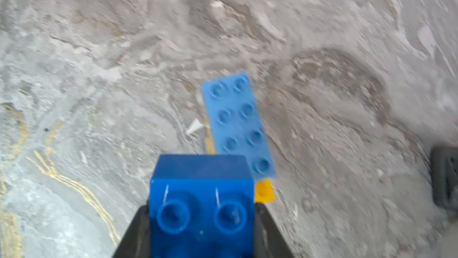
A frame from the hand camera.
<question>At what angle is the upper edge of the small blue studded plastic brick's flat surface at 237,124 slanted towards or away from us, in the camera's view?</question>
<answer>4° away from us</answer>
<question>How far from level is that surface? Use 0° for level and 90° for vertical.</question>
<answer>6°</answer>
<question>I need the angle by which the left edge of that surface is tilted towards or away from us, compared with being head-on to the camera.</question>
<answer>5° towards us</answer>
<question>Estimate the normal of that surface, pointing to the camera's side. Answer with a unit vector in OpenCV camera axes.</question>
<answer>[0.05, -0.06, -1.00]</answer>
